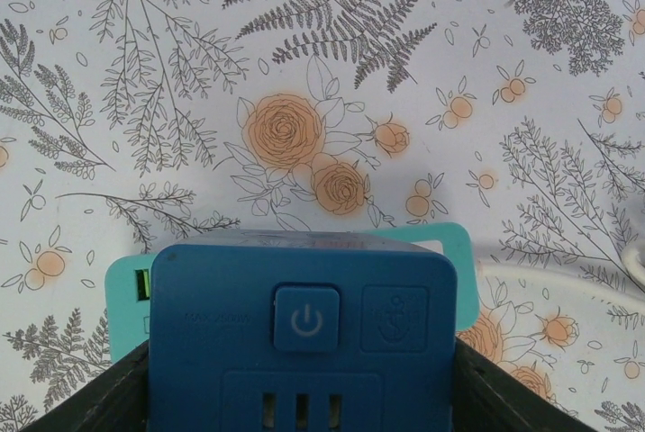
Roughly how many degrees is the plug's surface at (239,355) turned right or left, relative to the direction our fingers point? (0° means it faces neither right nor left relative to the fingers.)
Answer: Right by 4 degrees.
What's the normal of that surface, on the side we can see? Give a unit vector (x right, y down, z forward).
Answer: [0.12, 0.02, -0.99]
